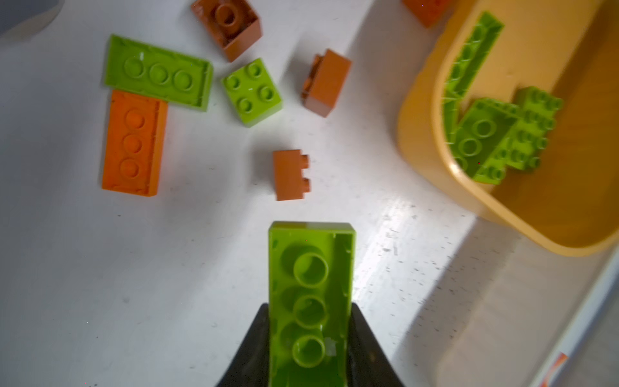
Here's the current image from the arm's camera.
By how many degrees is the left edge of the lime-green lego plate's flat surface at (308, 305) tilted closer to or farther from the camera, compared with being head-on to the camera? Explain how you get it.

Normal (right, down, forward): x=0.00, y=0.09, z=-1.00
Result: 0°.

